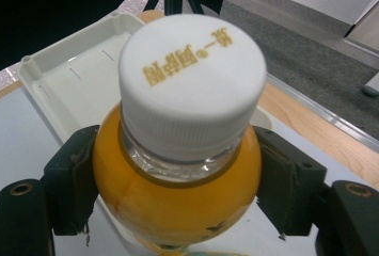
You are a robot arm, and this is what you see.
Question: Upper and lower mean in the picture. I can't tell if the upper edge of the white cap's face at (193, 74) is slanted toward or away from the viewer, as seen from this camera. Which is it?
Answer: Away from the viewer

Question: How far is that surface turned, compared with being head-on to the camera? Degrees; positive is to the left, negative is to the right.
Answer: -11

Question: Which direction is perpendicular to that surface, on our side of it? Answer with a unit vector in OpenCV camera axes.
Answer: [0.15, -0.45, -0.88]

